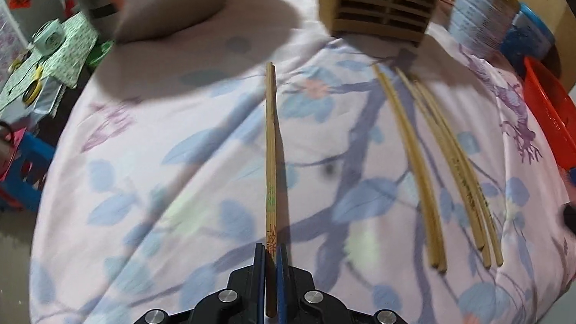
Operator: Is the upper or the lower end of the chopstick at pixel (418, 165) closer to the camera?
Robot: Lower
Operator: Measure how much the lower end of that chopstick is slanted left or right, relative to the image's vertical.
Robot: Right by 17°
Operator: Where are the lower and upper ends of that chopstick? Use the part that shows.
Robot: (439, 273) and (377, 64)
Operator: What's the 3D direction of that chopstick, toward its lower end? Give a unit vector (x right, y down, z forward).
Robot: x=0.04, y=0.86, z=-0.50
